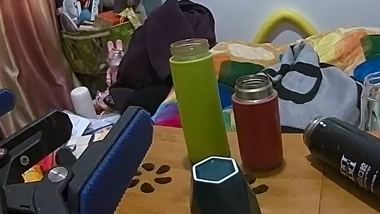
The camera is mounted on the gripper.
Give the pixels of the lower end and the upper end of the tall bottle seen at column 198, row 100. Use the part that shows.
column 210, row 160 and column 189, row 39
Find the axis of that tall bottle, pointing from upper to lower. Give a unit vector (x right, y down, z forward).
[0.16, 0.92, 0.36]
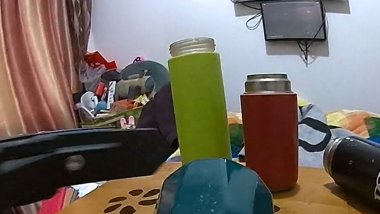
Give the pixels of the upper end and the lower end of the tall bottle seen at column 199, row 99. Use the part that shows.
column 193, row 38 and column 205, row 161
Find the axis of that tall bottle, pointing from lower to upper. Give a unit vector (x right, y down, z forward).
[-0.11, -0.99, -0.05]
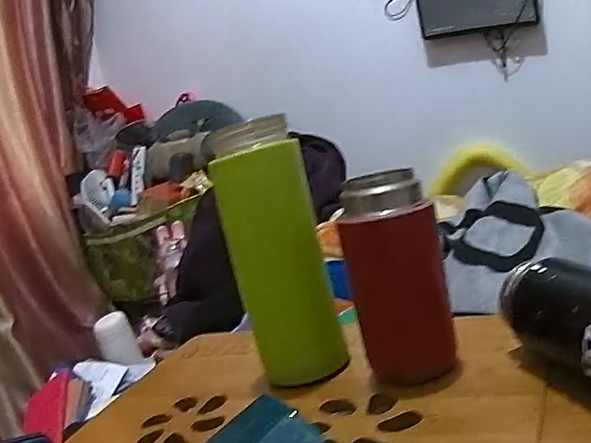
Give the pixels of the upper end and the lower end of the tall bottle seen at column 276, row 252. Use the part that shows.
column 251, row 120 and column 308, row 383
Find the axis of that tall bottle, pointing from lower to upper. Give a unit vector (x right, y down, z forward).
[-0.21, -0.97, -0.11]
